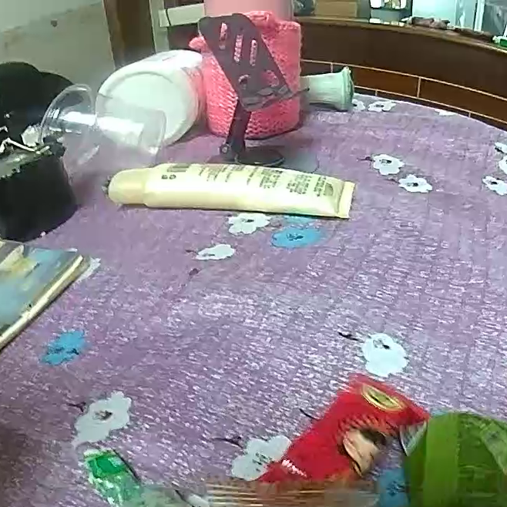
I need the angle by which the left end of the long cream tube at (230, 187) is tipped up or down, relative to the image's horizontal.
up by 3°

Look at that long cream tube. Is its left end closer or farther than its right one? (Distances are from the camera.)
farther

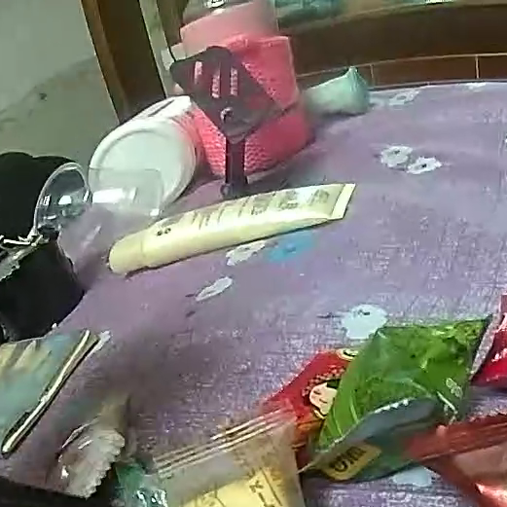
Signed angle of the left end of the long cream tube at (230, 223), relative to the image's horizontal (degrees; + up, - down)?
-14

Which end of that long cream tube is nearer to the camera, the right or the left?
right

